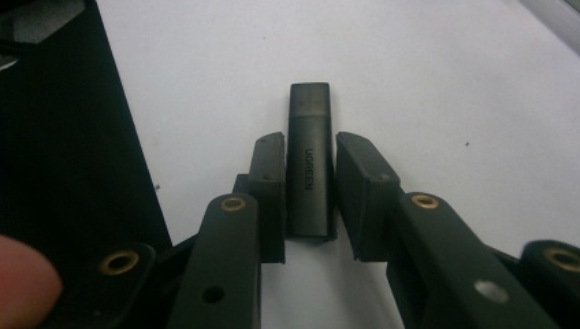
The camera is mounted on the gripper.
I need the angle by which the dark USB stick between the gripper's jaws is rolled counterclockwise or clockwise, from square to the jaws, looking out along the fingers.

0°.

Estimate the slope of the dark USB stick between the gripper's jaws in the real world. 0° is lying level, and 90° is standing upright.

1°.

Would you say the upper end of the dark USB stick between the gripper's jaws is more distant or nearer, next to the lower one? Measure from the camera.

More distant.

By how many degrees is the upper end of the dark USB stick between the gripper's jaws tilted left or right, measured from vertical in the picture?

Left by 1°.

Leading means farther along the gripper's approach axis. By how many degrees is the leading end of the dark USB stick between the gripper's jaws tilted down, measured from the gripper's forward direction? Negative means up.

-52

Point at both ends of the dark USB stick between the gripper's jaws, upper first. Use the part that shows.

<308, 83> and <311, 240>

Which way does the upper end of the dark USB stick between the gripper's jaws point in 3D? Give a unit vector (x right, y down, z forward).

x=0.01, y=-0.94, z=0.34

